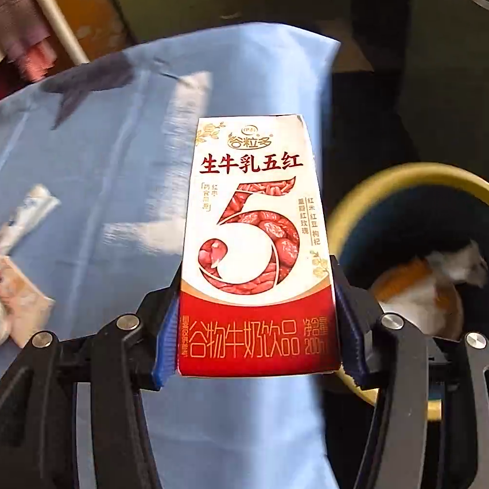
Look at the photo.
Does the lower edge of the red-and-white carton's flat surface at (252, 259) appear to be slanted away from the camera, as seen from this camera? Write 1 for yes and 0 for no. 0
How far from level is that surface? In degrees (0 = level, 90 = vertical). 10 degrees
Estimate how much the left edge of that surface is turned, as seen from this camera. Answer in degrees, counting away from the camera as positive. 1
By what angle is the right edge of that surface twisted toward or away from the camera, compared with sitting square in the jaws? 1 degree toward the camera
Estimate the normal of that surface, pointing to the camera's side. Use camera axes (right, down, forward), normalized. [-0.04, -0.38, -0.93]
